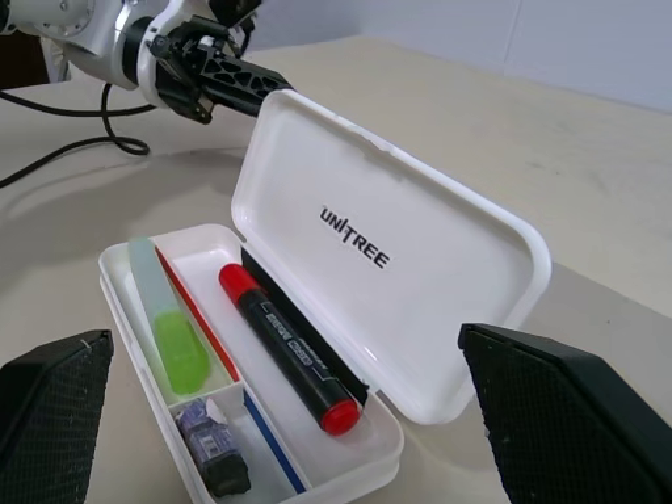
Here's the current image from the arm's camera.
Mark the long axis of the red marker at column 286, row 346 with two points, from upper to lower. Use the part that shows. column 225, row 266 and column 349, row 429
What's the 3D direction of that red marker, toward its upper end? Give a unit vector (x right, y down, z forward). [-0.53, -0.49, 0.69]
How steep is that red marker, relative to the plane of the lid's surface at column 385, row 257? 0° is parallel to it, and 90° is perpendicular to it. 1°
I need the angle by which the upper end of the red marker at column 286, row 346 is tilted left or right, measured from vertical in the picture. left by 37°
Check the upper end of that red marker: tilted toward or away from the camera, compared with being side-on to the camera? away
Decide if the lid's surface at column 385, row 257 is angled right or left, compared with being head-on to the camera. left
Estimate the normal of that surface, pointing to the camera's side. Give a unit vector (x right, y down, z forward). [-0.74, -0.09, -0.67]
